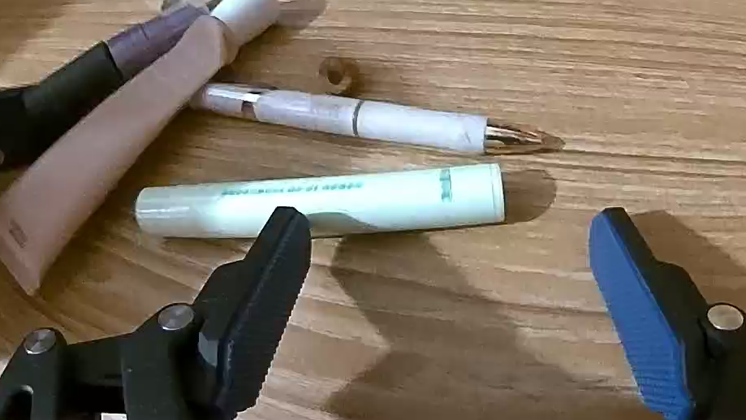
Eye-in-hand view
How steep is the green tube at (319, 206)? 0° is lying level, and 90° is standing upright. 1 degree
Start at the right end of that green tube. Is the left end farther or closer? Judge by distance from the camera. farther
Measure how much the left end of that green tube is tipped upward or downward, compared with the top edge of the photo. 3 degrees downward
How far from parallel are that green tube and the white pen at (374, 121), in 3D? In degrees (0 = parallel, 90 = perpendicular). 15 degrees
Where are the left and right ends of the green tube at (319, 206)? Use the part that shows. (134, 209) and (505, 192)
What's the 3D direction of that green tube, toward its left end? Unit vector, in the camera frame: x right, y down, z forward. [-0.97, 0.06, 0.24]
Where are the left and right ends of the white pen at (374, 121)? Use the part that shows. (192, 95) and (556, 144)
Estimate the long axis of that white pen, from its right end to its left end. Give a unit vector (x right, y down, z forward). [-0.93, -0.17, 0.32]
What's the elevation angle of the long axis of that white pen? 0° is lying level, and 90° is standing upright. 0 degrees
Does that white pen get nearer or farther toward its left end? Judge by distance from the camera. farther
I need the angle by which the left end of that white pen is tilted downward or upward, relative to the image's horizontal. 8 degrees upward
